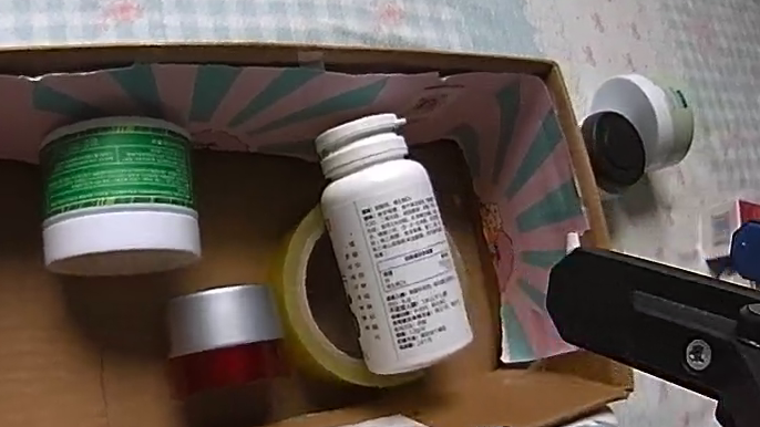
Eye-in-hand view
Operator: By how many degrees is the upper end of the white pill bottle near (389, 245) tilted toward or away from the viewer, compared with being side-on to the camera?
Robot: 2 degrees away from the viewer
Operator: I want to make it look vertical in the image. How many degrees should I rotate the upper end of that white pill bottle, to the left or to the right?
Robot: Turn it 17 degrees to the right
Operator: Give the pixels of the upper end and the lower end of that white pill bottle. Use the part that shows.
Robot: (350, 121) and (424, 370)
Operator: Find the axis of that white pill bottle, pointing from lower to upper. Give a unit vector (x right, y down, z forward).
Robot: (-0.30, -0.95, 0.08)
